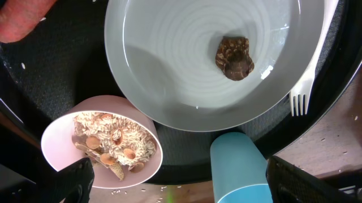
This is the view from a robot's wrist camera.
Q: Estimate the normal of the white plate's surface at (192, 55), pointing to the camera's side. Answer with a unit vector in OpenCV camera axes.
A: x=0.06, y=0.57, z=-0.82
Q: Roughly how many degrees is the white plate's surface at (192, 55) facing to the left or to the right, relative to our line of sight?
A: right by 7°
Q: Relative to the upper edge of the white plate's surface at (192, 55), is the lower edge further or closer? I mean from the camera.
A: further
